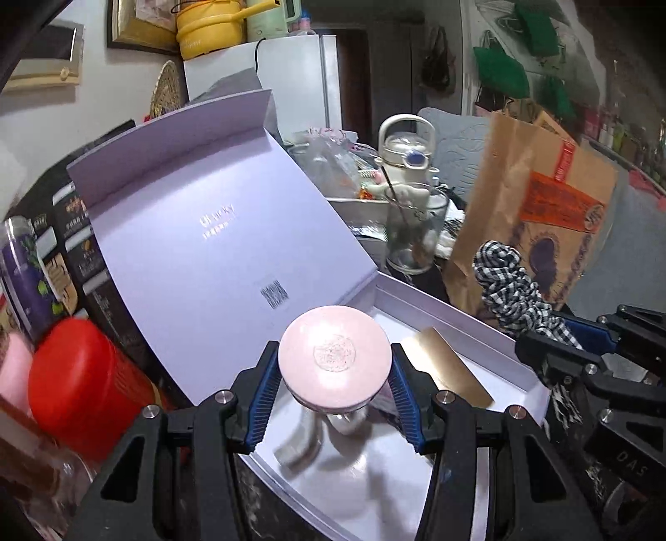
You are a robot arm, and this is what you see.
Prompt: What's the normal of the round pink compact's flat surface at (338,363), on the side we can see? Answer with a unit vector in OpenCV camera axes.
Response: (-0.01, -0.65, -0.76)

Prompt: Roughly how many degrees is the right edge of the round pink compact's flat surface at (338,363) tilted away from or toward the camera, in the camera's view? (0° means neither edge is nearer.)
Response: 1° away from the camera

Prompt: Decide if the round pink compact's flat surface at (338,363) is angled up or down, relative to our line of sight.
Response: Up

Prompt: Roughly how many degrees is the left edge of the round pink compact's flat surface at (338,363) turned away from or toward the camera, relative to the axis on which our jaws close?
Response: 1° away from the camera

